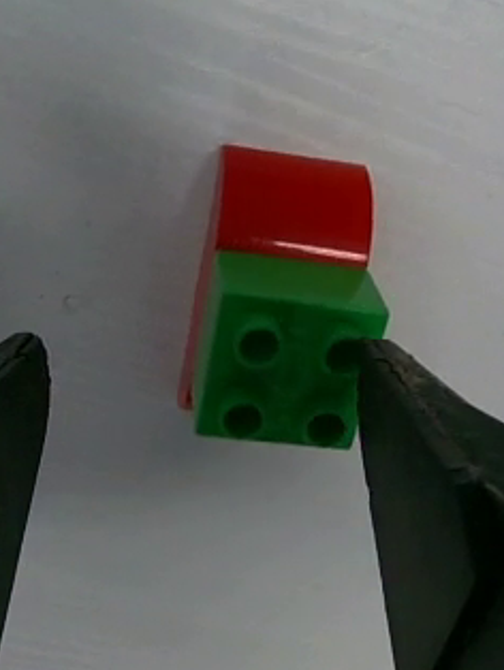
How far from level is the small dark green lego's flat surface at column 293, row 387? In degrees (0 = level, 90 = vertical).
4°
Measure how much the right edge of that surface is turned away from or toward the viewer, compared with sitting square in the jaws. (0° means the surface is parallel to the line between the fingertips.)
3° away
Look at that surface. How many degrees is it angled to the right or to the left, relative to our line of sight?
7° right
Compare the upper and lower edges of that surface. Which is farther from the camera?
lower
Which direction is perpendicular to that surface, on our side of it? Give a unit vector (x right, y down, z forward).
x=0.06, y=0.44, z=-0.90
